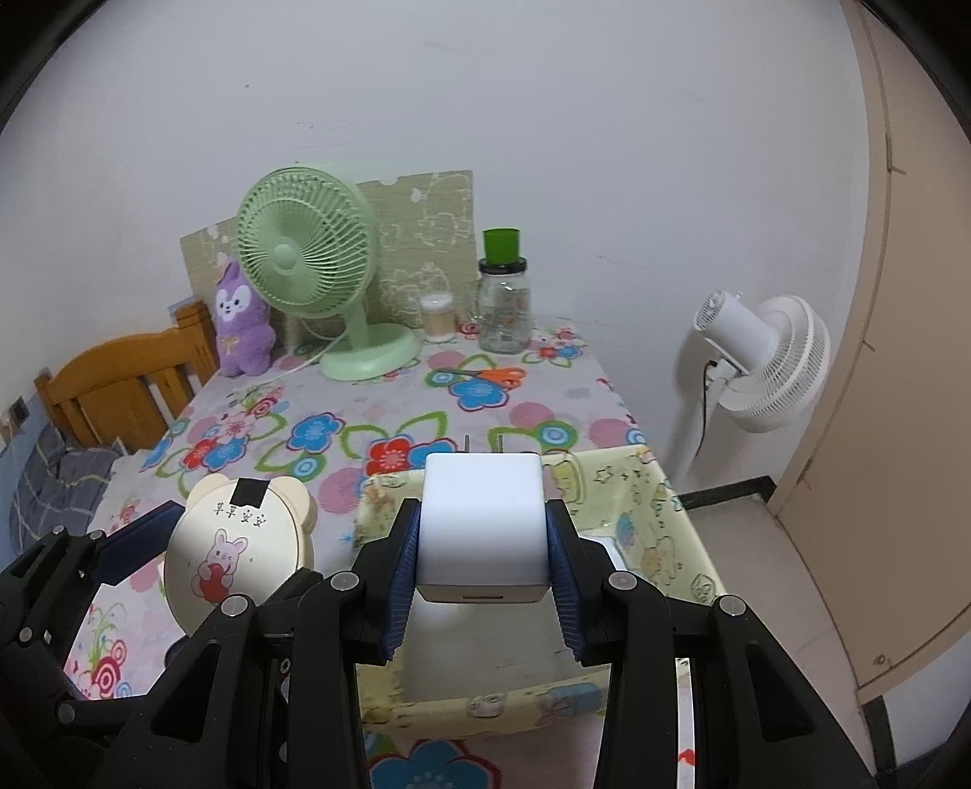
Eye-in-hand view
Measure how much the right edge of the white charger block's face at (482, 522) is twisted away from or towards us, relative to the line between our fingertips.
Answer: Towards by 2°.
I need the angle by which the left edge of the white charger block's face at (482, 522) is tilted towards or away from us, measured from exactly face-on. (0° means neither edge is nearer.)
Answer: Away by 2°.
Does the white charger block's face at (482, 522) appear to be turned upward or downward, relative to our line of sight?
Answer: Up.
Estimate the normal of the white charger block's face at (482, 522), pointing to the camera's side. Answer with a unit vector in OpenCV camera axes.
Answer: x=-0.02, y=-0.64, z=-0.77
